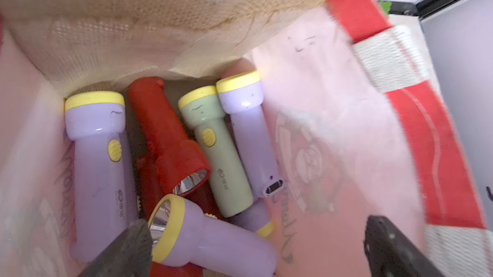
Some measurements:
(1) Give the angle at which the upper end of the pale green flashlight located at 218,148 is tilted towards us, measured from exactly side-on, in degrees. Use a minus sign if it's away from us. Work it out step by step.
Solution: Ends: upper 196,88; lower 241,212
Axis, lower to upper (right, down, forward): [-0.39, -0.92, 0.02]
Result: -2
